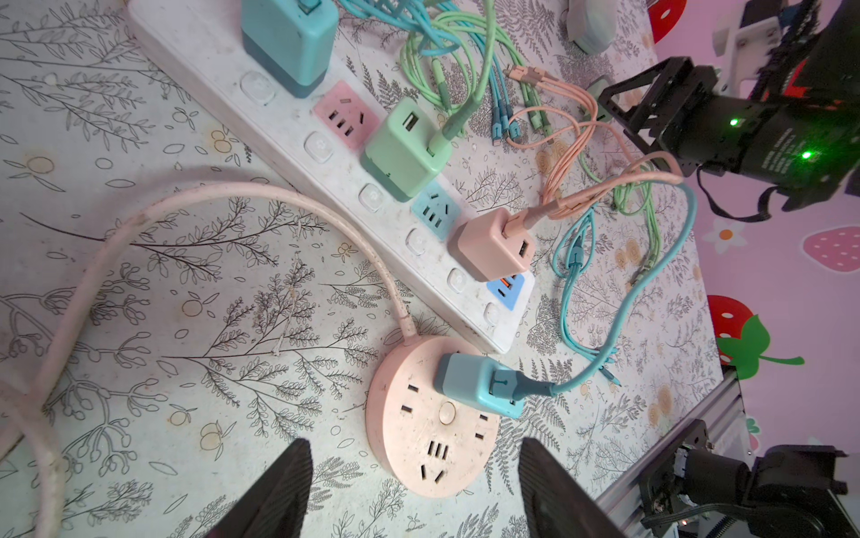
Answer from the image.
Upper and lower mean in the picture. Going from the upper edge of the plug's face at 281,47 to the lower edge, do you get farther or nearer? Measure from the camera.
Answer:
Farther.
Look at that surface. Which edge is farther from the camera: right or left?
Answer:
Left.
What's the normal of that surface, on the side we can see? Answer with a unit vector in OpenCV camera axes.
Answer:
[-0.43, 0.79, -0.43]
